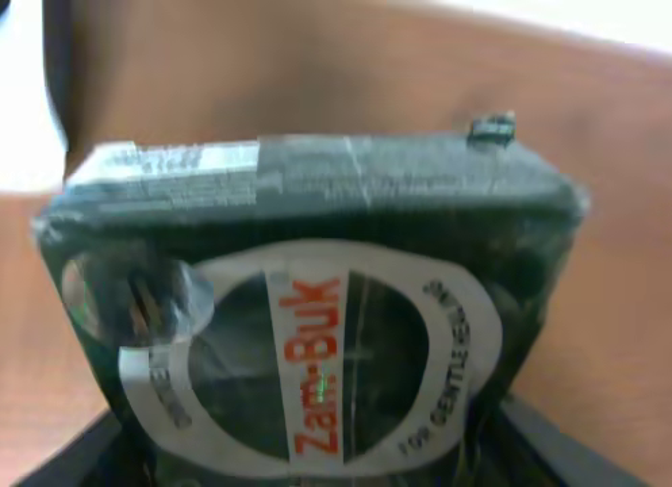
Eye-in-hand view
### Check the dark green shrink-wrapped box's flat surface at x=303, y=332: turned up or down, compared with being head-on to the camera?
Down.

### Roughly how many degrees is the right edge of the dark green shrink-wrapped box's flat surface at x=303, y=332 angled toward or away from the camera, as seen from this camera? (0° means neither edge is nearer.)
Away by 2°.

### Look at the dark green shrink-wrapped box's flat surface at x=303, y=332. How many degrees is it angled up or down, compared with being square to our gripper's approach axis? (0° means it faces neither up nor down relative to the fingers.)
Down by 3°.

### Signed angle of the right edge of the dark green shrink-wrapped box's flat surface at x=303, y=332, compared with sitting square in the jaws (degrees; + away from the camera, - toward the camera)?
1

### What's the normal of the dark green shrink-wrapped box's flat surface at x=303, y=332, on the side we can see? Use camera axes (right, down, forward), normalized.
x=0.09, y=0.46, z=-0.88

